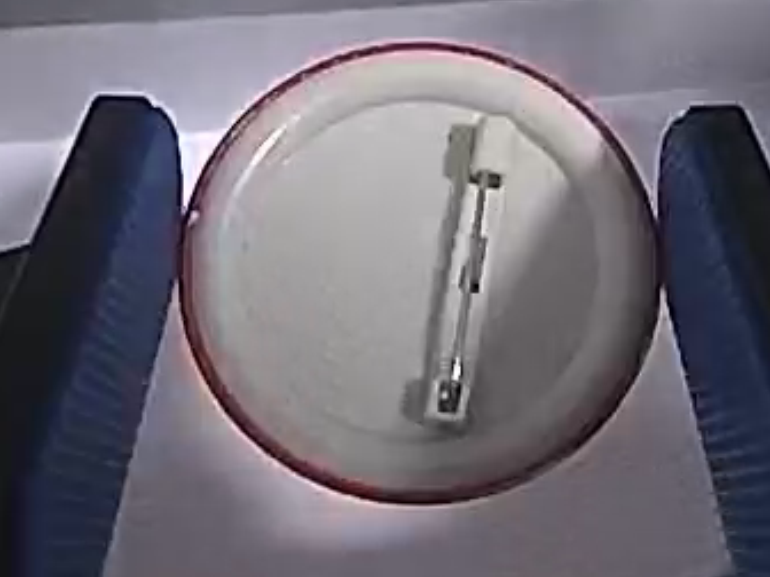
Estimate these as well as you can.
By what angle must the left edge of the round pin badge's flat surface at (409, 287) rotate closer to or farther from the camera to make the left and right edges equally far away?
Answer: turn it 1° closer to the camera
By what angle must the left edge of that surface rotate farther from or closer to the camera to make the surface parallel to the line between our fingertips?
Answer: turn it 2° closer to the camera
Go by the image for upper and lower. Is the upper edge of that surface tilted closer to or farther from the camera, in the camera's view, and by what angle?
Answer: 8° farther
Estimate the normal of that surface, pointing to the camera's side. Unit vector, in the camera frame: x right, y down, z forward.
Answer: x=-0.04, y=-0.14, z=-0.99
